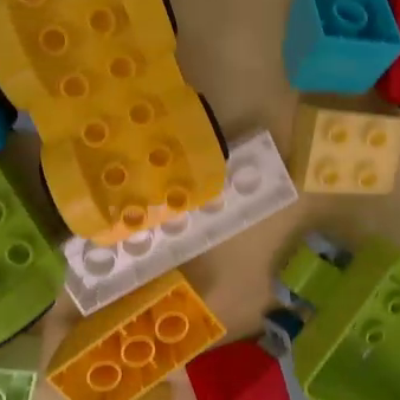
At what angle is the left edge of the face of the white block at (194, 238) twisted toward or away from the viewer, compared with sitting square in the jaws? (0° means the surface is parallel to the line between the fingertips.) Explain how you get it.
Normal (right, down, forward): x=0.16, y=0.41, z=-0.90
Line between the fingertips: x=1.00, y=-0.01, z=0.00
Result: Toward the viewer by 9°.
